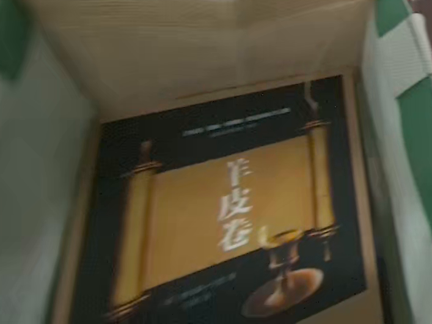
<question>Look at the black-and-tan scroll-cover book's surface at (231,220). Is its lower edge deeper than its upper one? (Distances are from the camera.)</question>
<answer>no</answer>
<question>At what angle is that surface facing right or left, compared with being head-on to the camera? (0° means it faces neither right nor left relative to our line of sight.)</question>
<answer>left by 11°</answer>
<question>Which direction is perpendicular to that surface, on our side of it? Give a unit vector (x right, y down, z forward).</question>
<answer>[-0.21, -0.29, -0.93]</answer>
